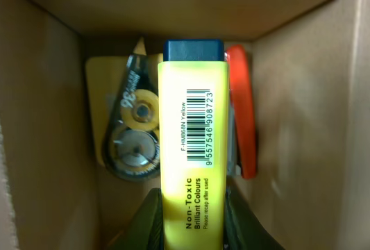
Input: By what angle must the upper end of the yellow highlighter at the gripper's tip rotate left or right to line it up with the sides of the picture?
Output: 0°
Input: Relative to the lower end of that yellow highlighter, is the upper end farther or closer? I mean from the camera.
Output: Closer
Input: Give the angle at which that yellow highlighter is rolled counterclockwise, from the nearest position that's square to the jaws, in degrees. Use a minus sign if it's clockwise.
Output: 1
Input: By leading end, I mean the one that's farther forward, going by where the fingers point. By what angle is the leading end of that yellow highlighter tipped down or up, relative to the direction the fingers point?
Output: Up by 75°
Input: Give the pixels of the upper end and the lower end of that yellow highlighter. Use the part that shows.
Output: 192,40 and 194,249
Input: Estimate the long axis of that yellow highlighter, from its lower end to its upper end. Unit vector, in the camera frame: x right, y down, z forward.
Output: [-0.01, -0.99, -0.17]
